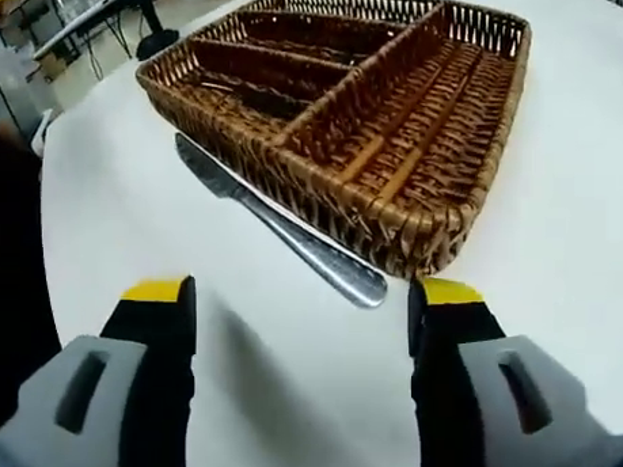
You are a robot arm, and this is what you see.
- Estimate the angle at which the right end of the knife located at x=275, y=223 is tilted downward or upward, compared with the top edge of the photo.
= Downward by 37 degrees.
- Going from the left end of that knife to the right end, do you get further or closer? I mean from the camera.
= Closer.
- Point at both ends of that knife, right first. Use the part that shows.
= x=384, y=299 and x=172, y=139
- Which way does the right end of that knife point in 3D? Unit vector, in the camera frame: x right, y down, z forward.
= (0.73, 0.51, -0.45)
